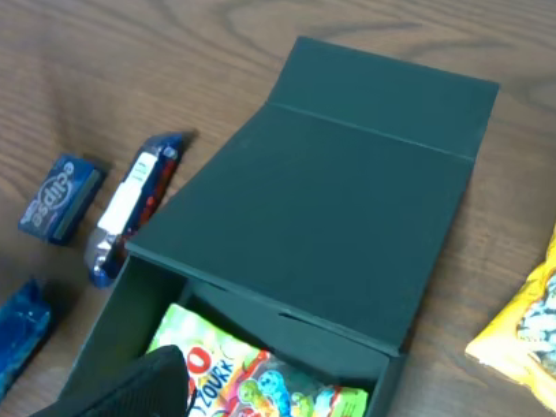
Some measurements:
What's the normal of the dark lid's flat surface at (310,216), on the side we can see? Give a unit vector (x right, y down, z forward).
[-0.14, -0.68, -0.72]
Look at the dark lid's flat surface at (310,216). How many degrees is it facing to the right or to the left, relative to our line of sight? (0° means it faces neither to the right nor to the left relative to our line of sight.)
7° to the left
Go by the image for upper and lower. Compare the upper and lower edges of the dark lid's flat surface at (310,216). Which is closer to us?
The lower edge
